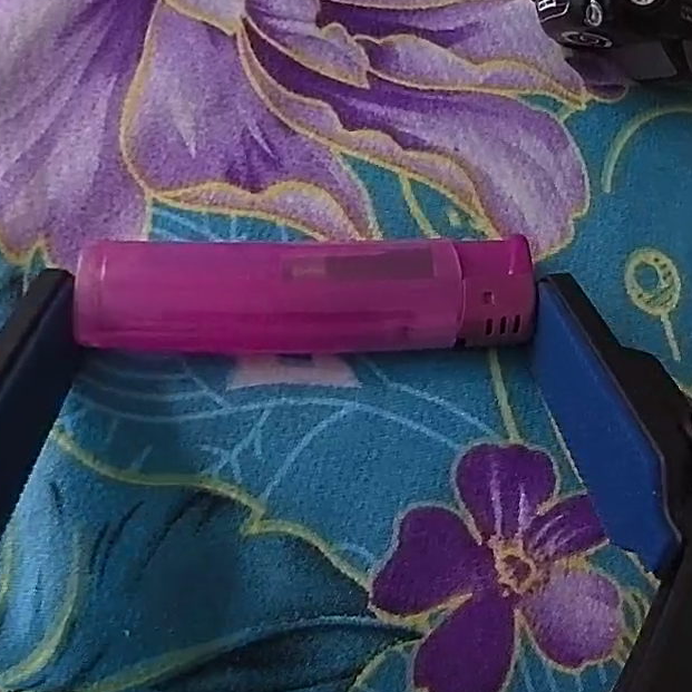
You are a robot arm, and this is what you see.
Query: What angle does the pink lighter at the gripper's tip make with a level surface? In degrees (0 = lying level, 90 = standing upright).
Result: 1°.
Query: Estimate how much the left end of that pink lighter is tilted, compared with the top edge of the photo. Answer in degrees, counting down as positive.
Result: 2
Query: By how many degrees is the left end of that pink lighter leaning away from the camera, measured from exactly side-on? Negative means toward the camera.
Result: -4
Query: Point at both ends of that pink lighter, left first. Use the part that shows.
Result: column 74, row 299 and column 533, row 285
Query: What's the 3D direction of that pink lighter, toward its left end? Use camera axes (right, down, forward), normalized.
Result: x=-0.99, y=0.04, z=-0.12
